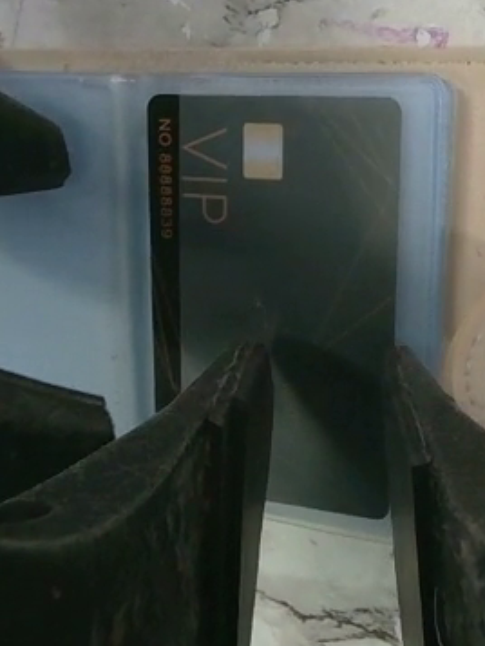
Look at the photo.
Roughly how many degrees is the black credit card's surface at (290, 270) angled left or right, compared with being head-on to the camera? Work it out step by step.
Normal (right, down, forward): [-0.37, 0.27, -0.89]
Result: 19° left.
